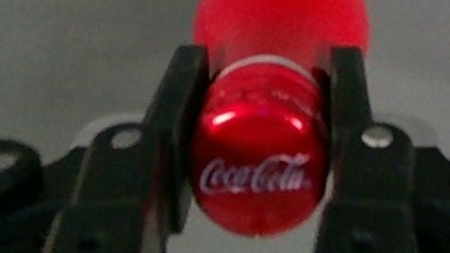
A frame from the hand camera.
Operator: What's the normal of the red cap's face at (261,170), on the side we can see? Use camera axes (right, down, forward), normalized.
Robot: x=-0.11, y=0.53, z=-0.84
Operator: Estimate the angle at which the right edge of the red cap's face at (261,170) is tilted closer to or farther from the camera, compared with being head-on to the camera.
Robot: 5° closer to the camera
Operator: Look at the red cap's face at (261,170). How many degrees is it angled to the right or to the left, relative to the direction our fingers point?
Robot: 0°
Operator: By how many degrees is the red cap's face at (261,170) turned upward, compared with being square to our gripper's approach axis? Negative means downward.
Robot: -3
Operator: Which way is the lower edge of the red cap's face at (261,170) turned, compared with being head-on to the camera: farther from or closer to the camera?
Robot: Farther from the camera
